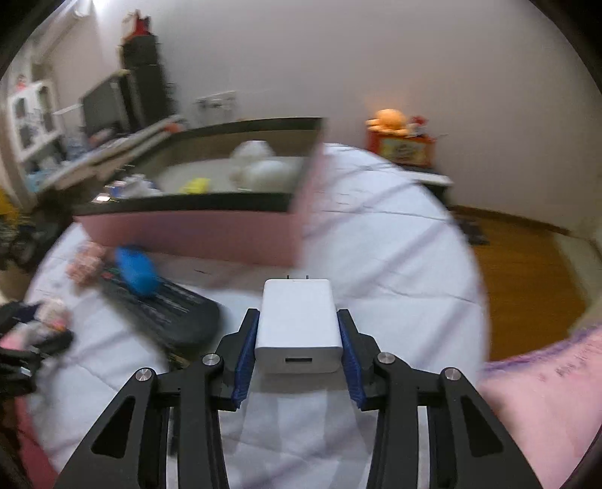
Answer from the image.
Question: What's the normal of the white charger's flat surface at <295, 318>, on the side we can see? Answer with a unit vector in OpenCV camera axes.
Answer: x=-0.03, y=-0.86, z=-0.50

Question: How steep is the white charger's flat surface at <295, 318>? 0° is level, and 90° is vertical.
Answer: 11 degrees

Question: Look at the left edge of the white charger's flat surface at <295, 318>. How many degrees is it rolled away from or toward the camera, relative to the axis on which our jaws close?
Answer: 3 degrees away

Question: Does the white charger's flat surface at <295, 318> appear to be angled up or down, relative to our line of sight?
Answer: up

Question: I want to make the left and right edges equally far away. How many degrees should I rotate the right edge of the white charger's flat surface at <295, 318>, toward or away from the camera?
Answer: turn it 3 degrees away from the camera

